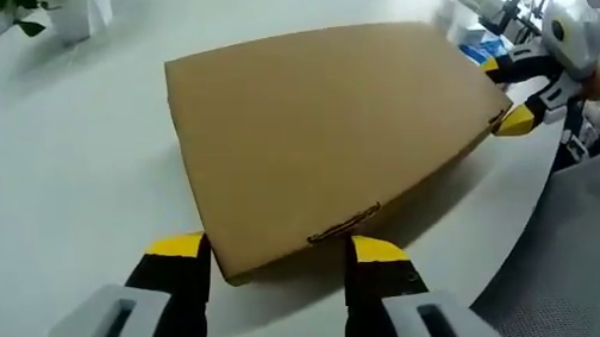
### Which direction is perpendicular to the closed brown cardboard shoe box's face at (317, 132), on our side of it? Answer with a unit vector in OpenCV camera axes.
(0.14, -0.47, -0.87)

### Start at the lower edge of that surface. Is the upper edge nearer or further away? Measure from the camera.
further away

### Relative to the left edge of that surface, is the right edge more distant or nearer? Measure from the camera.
more distant

